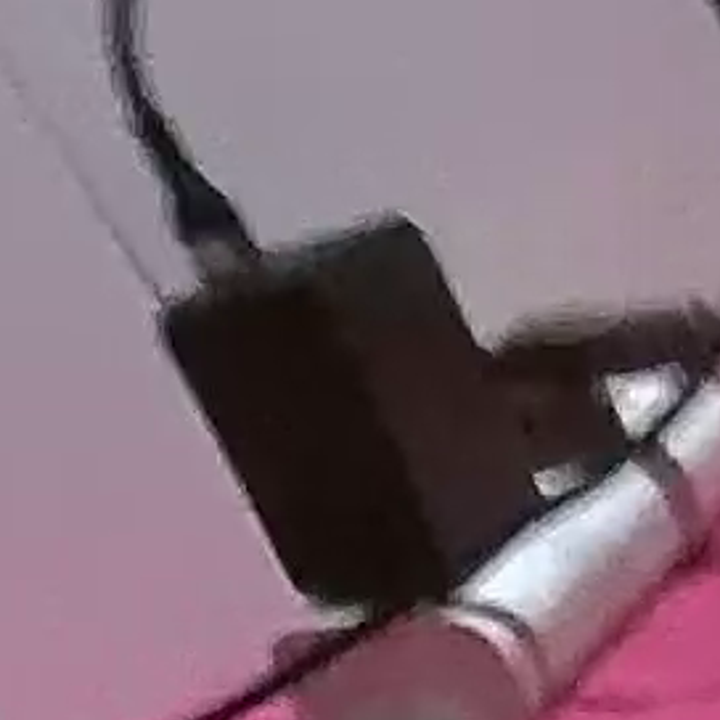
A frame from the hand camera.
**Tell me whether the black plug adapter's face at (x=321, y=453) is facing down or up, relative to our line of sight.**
down

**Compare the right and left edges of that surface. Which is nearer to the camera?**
right

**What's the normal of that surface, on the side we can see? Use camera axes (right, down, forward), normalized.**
(-0.36, 0.31, -0.88)

